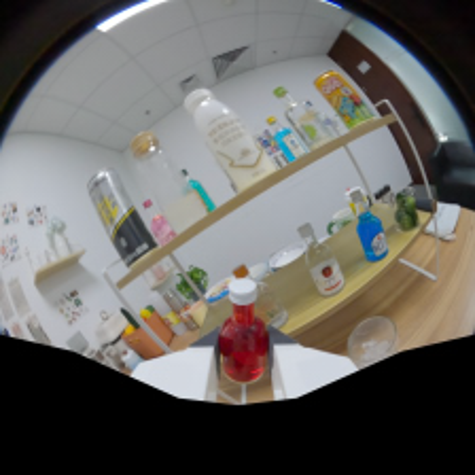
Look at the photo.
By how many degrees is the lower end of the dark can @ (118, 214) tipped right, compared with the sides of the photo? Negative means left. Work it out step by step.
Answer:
Ends: lower (141, 256); upper (99, 171)
Result: 26
